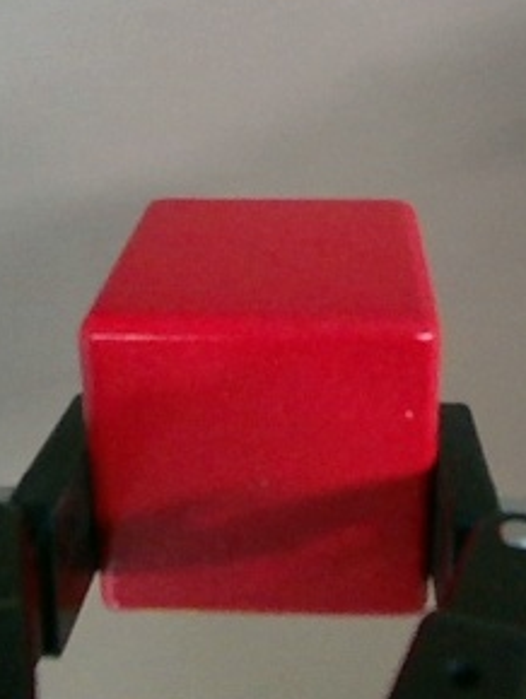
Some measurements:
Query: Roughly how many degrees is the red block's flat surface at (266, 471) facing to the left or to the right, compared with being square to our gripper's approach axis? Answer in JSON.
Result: {"direction": "left", "degrees": 1}
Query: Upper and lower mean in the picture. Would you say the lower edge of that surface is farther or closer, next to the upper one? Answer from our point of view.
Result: Farther
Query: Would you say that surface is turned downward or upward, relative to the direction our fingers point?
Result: Down
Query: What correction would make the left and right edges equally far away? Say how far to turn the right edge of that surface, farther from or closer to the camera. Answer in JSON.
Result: {"turn": "farther", "degrees": 5}
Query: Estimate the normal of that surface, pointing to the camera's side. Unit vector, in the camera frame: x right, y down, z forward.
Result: (-0.07, 0.47, -0.88)
